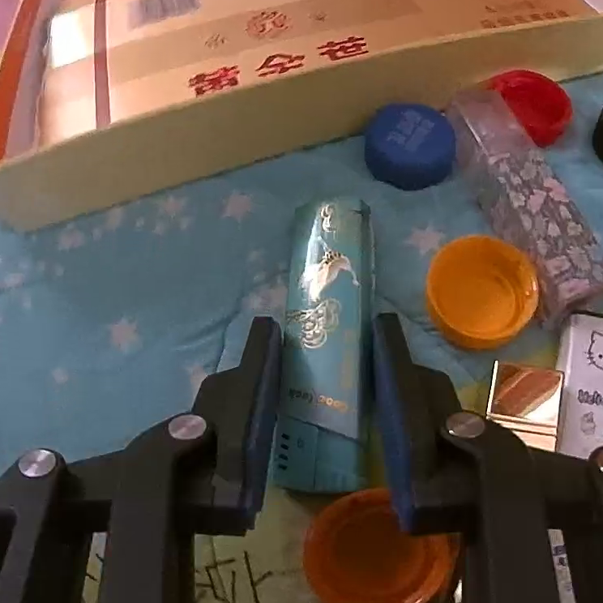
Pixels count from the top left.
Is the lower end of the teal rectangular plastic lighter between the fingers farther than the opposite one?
no

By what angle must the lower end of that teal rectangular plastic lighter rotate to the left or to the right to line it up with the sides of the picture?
turn it 3° right

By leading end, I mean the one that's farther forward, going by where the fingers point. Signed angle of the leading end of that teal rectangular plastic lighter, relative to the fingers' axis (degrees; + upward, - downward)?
39

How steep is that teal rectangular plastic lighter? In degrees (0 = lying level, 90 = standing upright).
2°

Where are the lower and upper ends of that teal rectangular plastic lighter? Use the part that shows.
column 318, row 492 and column 335, row 198

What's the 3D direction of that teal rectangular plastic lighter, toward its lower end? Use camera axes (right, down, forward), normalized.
[-0.08, 0.91, -0.41]

